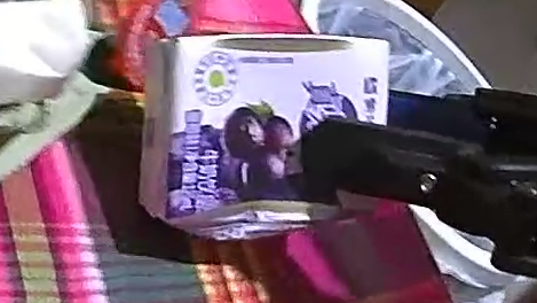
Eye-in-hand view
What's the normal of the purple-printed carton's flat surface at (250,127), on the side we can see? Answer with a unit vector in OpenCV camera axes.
(0.37, 0.13, -0.92)
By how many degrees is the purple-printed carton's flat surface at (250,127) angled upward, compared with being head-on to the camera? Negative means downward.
-6
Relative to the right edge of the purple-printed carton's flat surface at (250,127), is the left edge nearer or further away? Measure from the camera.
Nearer
